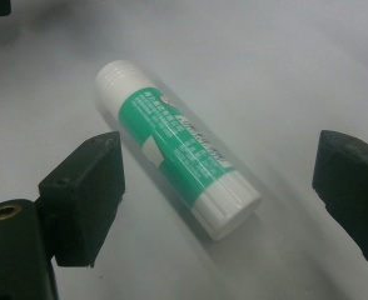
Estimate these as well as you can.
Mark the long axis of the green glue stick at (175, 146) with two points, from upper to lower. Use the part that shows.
(107, 64) and (240, 224)

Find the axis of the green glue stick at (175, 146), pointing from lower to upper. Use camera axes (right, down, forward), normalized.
x=-0.58, y=-0.68, z=0.44

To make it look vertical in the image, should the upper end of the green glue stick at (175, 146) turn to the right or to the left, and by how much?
Turn it right by 40 degrees

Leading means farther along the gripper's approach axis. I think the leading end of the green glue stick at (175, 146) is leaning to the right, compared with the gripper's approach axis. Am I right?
Nope

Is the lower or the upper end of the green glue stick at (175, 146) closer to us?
Lower

